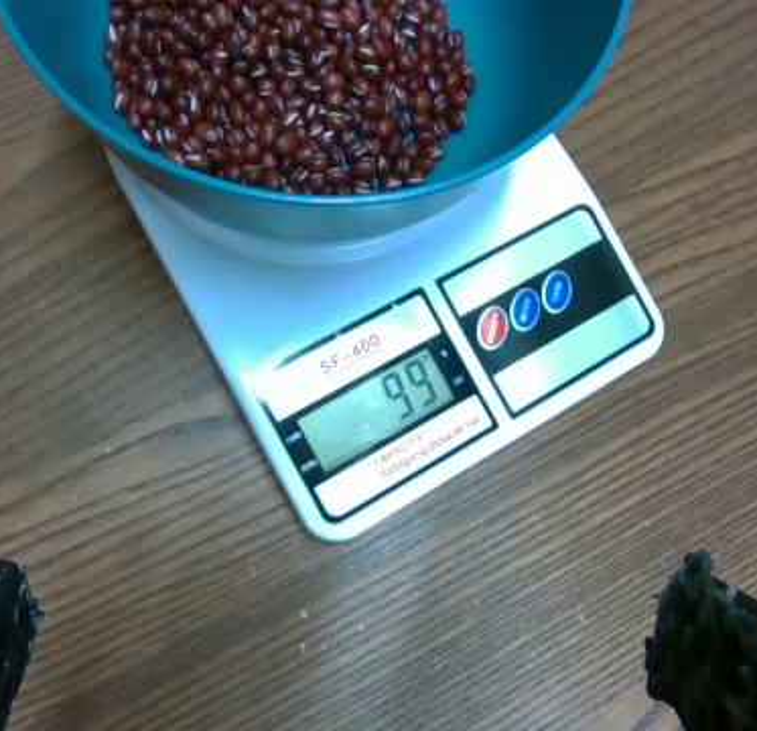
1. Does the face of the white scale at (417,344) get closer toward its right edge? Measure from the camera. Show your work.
Normal (right, down, forward): x=0.19, y=-0.13, z=-0.97
Result: no
